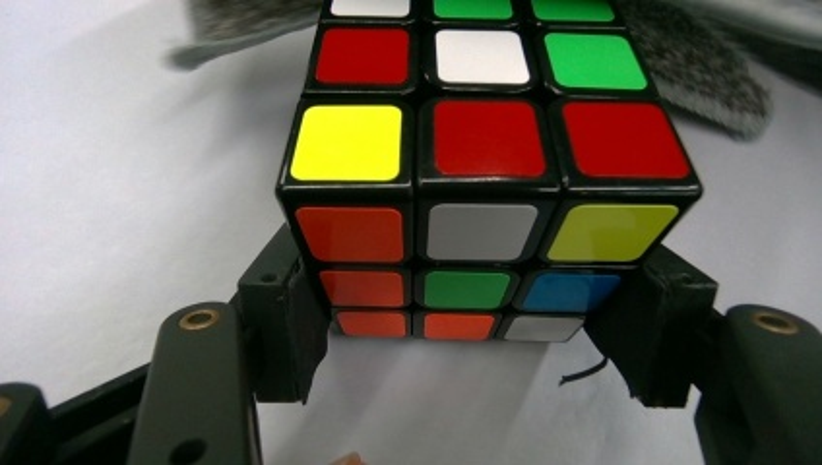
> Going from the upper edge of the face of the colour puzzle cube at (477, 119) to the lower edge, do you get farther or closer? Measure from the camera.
closer
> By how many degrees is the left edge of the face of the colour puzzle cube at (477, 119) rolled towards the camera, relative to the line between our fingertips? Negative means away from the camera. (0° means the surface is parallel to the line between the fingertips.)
0
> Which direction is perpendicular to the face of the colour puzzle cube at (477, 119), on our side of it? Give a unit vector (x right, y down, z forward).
[0.00, -0.51, -0.86]
